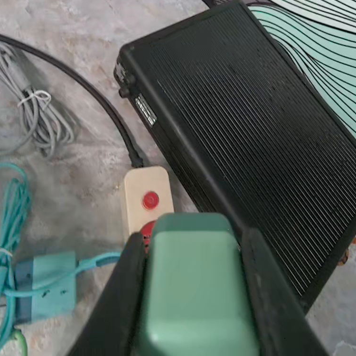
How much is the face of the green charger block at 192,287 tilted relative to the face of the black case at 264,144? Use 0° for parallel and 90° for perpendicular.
45°
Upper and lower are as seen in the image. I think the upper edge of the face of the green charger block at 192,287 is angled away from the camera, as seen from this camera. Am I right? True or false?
true
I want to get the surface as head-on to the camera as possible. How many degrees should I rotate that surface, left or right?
turn it 5° left
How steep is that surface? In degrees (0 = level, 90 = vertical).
44°
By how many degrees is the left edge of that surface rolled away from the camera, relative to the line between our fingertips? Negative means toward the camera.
-3
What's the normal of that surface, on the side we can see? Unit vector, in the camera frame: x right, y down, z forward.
x=0.04, y=-0.85, z=-0.53
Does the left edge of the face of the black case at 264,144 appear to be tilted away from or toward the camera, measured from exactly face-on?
toward
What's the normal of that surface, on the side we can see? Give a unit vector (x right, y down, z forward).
x=0.33, y=-0.25, z=-0.91
